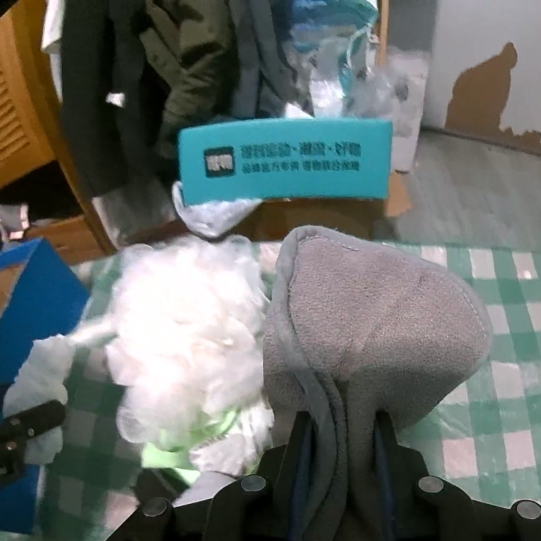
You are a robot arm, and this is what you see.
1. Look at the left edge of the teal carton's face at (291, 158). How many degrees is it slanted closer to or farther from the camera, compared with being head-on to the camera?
4 deg farther
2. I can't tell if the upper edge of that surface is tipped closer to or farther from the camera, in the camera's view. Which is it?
closer
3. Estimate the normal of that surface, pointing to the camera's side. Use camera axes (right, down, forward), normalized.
[-0.12, 0.47, -0.87]
